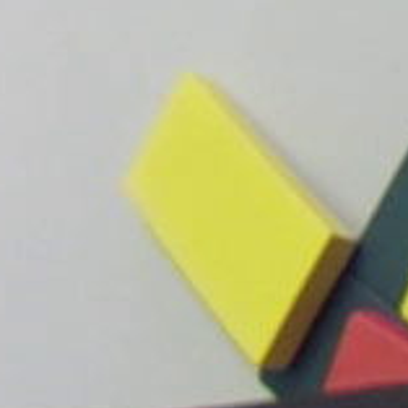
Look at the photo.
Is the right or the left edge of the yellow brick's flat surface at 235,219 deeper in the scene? the left edge
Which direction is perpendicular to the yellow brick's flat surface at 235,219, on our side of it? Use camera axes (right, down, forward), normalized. [-0.69, -0.21, -0.69]
